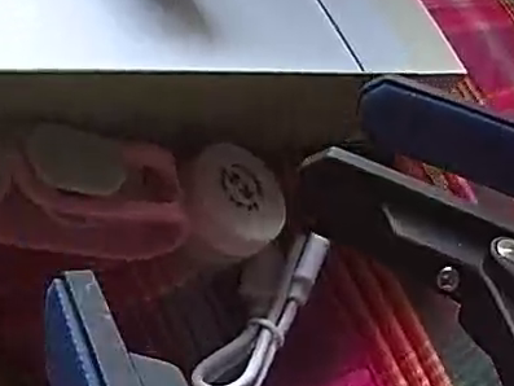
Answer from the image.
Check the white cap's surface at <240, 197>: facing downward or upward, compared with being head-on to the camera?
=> up
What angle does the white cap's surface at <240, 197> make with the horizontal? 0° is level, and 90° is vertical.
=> 2°
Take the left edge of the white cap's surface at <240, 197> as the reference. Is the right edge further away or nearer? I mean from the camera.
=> further away
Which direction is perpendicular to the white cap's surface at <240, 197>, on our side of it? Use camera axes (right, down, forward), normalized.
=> (0.63, -0.49, -0.61)
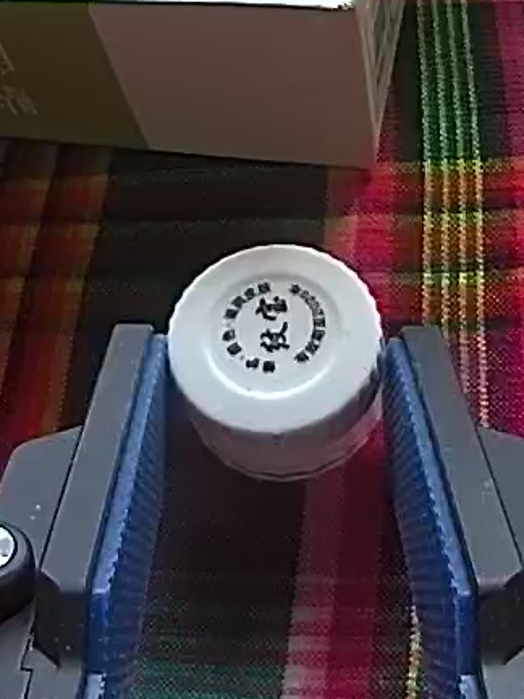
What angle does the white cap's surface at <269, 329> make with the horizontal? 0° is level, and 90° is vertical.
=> 4°
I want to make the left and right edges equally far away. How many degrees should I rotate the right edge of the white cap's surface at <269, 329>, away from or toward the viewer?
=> turn it away from the viewer by 7°
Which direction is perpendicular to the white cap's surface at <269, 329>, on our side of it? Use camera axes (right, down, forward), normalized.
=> (-0.11, -0.43, -0.89)
